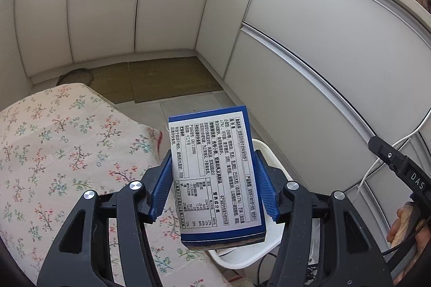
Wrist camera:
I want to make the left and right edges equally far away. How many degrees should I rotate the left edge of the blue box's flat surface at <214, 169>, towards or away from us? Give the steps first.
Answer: Normal (right, down, forward): [-0.03, -0.21, -0.98]
Result: Turn it 2 deg towards us.
